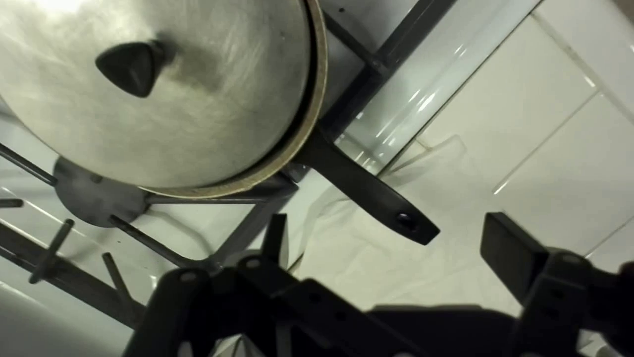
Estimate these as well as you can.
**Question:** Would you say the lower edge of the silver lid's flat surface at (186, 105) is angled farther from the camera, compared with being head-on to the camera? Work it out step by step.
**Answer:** Normal (right, down, forward): [0.12, 0.51, -0.85]
Result: Yes.

